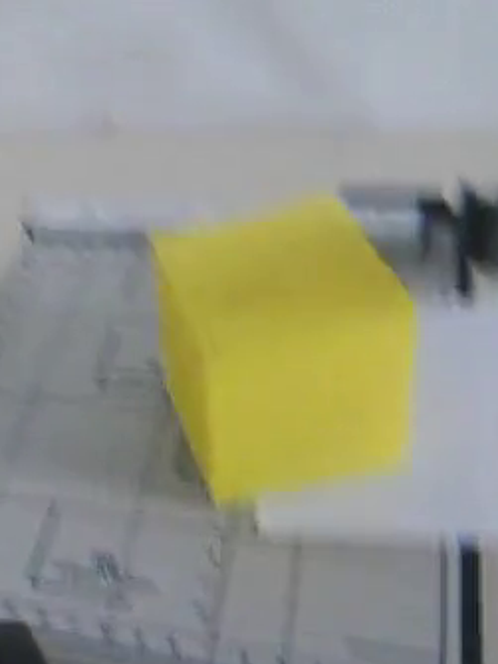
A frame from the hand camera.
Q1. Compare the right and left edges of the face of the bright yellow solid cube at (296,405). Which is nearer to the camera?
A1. the left edge

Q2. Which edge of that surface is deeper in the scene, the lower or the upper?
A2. the lower edge

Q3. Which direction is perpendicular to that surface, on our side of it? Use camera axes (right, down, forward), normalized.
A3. (0.30, 0.55, -0.78)

